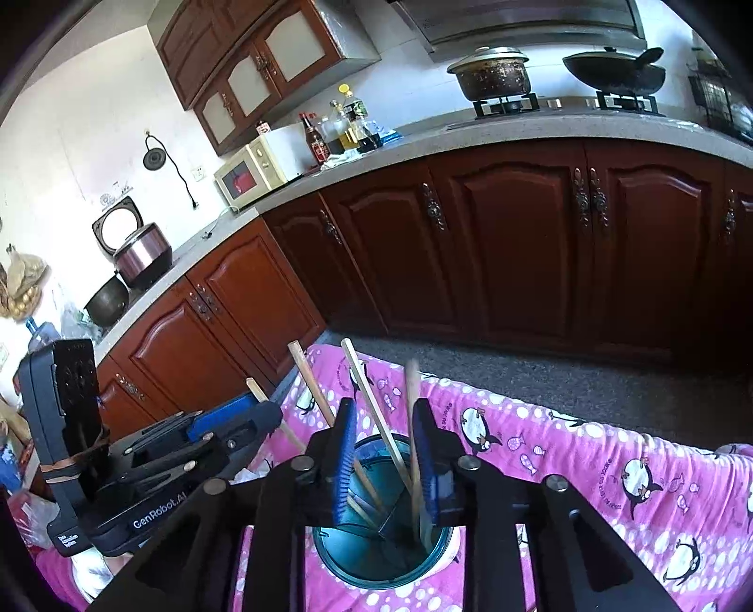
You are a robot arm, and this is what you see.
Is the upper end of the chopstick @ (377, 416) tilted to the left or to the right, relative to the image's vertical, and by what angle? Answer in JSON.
{"direction": "left", "degrees": 24}
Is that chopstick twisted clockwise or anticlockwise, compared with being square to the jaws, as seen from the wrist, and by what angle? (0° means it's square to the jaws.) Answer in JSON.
{"direction": "anticlockwise", "degrees": 23}
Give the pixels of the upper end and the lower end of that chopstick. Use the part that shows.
(343, 338) and (413, 492)
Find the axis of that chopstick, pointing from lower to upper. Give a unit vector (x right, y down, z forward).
x=-0.38, y=-0.93, z=-0.01
